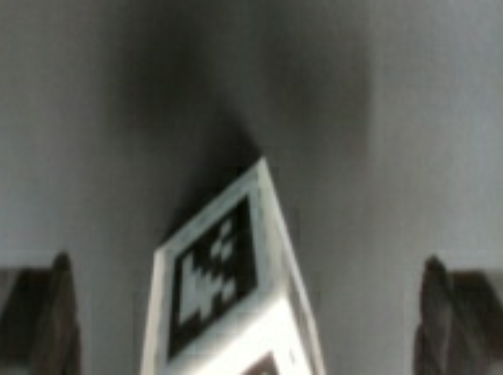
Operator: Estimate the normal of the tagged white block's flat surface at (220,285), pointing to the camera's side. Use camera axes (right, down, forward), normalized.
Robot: [-0.42, -0.77, -0.48]
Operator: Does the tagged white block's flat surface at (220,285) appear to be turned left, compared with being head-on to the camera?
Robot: Yes.
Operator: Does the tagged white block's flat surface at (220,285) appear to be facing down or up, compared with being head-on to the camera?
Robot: Up.
